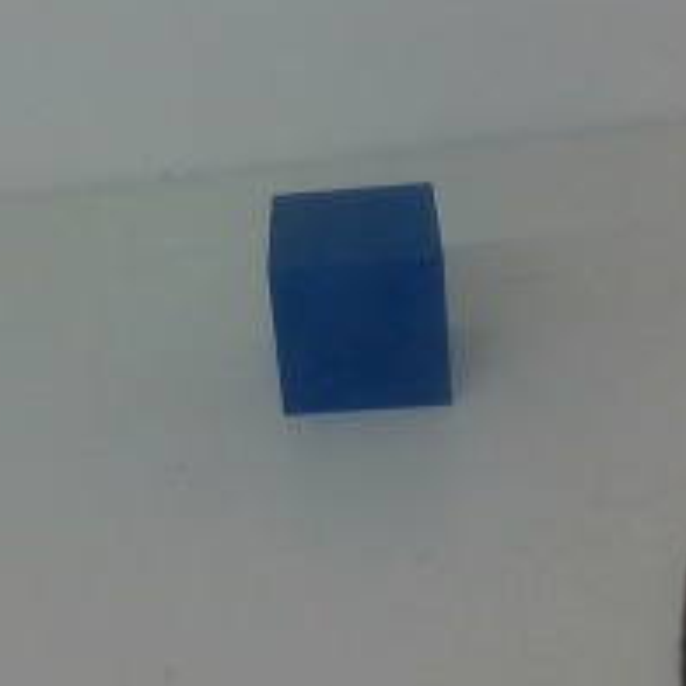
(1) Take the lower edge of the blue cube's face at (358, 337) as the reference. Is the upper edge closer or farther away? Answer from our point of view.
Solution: Closer
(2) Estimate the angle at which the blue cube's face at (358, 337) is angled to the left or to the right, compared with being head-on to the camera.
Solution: Right by 2 degrees
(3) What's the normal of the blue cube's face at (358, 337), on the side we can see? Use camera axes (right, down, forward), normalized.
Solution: [0.02, 0.62, -0.79]
